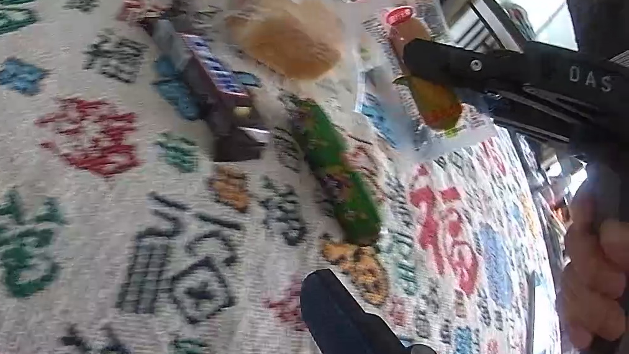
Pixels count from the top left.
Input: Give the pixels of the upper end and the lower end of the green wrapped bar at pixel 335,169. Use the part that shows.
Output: 292,95 and 371,245
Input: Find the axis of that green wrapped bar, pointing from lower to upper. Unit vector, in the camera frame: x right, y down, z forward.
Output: [-0.46, -0.85, 0.25]
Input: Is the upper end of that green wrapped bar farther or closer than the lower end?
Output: farther
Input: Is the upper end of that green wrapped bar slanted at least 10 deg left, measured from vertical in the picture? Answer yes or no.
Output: yes
